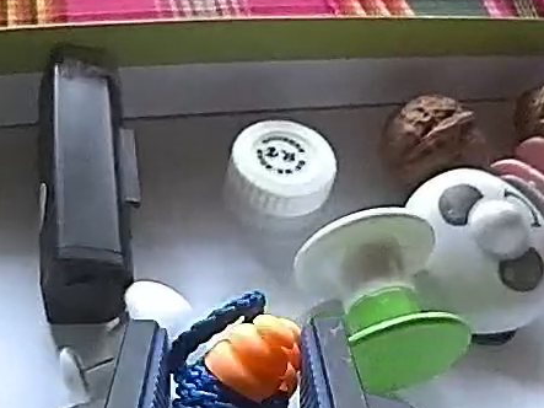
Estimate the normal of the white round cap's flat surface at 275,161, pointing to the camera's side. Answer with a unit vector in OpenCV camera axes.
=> x=0.16, y=-0.62, z=-0.77
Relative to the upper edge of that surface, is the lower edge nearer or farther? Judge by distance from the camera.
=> Nearer
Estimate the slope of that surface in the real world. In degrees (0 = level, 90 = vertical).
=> 1 deg
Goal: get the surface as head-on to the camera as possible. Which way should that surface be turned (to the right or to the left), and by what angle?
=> Turn it 12 deg left
